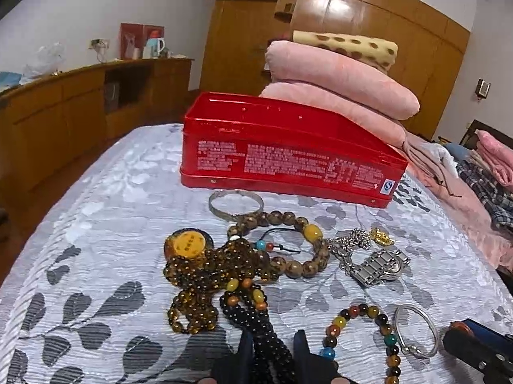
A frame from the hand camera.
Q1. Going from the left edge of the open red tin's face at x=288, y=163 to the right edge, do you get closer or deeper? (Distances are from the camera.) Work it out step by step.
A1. Normal (right, down, forward): [0.12, 0.49, -0.86]
Result: Deeper.

